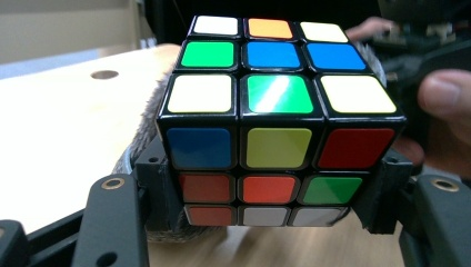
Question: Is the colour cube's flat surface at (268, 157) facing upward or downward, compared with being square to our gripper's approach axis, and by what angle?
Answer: downward by 26 degrees

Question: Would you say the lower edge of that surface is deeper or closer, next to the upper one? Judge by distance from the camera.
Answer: deeper

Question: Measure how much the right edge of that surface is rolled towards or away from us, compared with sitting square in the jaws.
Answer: towards us by 2 degrees

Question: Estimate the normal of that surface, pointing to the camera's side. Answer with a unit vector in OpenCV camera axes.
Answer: x=-0.03, y=0.68, z=-0.73

